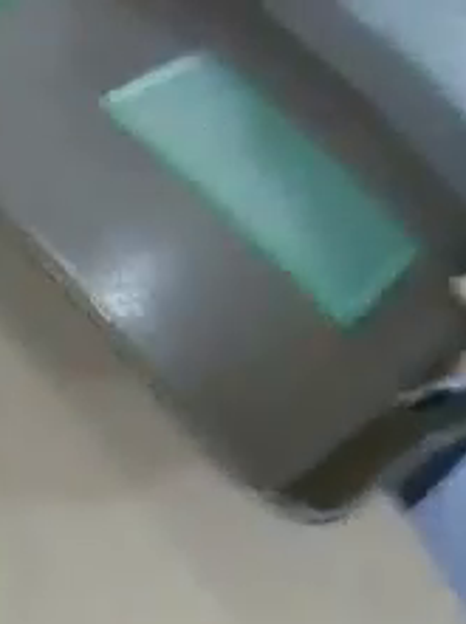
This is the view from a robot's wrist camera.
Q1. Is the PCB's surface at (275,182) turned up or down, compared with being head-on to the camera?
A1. up

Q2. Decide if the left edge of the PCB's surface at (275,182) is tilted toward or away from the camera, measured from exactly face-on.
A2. toward

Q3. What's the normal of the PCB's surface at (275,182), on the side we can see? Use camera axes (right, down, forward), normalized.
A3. x=0.38, y=-0.60, z=-0.70

